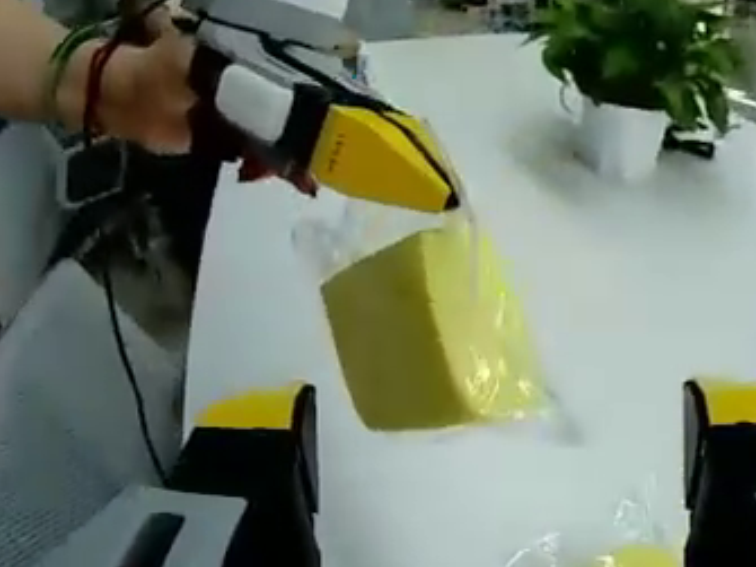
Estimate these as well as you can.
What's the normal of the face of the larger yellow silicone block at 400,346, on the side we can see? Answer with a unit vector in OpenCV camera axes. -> [-0.79, 0.14, -0.59]
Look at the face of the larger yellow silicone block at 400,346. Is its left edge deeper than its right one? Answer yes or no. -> Yes
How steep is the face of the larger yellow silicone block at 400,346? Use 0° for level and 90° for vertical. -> 69 deg
